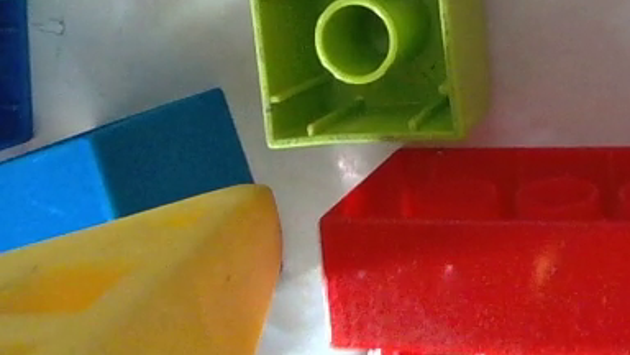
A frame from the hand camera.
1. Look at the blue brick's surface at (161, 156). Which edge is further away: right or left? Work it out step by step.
Normal (right, down, forward): [0.82, -0.18, -0.54]
Result: The right edge.
